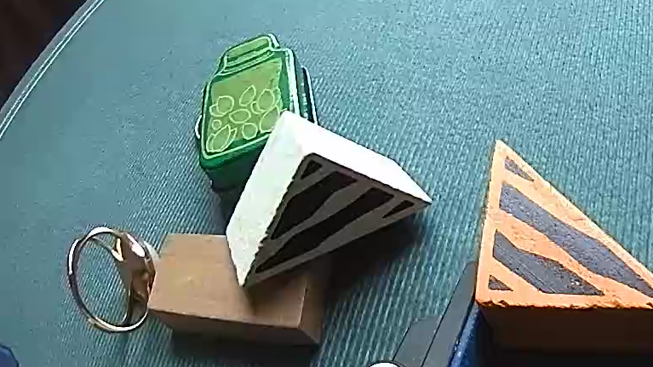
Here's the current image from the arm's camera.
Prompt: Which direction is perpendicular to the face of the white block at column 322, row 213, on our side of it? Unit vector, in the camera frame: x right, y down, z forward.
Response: [0.27, 0.46, -0.85]

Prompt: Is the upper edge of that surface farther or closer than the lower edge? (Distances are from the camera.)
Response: closer

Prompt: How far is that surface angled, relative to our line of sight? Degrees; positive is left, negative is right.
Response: -18

